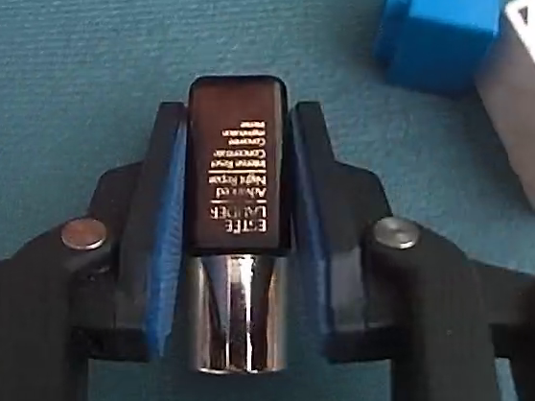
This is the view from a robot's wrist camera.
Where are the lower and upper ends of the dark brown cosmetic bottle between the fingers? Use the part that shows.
column 240, row 373 and column 233, row 76
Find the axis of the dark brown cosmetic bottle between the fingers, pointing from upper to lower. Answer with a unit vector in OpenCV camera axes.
[0.04, 0.98, -0.18]
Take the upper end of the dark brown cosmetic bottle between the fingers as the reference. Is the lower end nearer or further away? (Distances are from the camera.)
Nearer.
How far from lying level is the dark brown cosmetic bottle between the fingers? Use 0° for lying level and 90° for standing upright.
6°.
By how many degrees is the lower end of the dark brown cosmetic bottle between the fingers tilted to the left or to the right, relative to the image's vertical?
To the right by 1°.
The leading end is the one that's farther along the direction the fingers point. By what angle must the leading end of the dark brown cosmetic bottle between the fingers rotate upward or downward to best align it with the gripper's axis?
Turn it downward by 42°.
